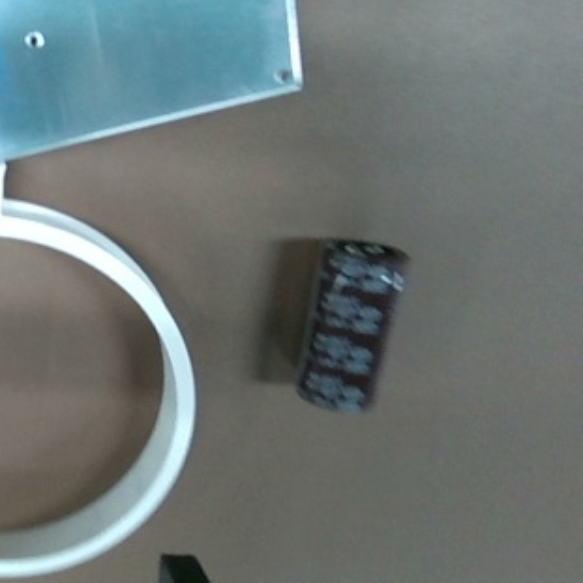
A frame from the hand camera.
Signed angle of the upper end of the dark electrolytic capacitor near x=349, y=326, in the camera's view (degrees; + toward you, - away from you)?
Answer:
18
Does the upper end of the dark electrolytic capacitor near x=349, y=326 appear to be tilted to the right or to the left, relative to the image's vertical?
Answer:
Right.
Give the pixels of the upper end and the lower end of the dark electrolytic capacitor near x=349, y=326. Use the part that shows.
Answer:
x=371, y=243 and x=326, y=408
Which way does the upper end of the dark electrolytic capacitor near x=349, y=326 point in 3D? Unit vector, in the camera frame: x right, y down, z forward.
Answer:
[0.20, -0.94, -0.28]
